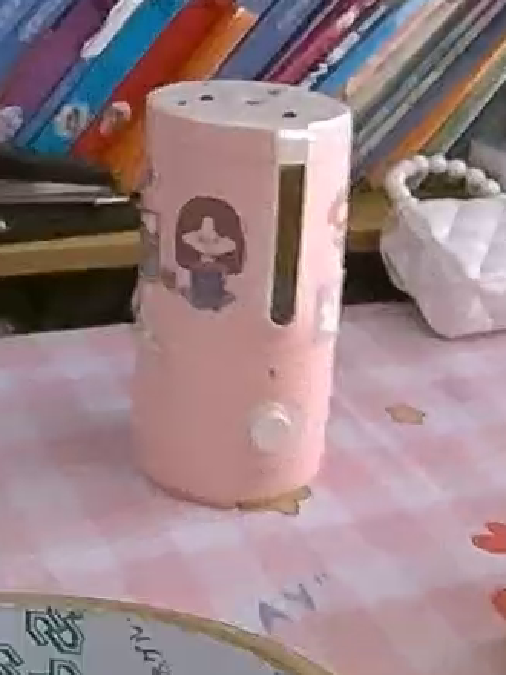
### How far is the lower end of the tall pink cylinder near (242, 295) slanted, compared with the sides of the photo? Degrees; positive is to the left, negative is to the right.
2

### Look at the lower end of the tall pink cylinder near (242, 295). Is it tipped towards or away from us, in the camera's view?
away from us

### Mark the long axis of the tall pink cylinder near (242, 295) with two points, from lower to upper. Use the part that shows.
(230, 508) and (248, 82)

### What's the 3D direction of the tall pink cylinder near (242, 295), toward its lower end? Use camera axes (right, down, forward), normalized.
(-0.05, 0.91, 0.41)

